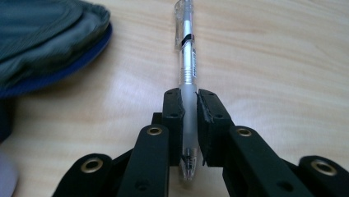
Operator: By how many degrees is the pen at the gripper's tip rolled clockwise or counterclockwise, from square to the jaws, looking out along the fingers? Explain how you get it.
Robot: Ends: upper [183, 0]; lower [192, 180]
Axis, lower to upper (right, down, forward): [-0.02, -0.93, 0.36]
Fingers: [-0.01, -0.31, 0.95]
Result: Counterclockwise by 2°.
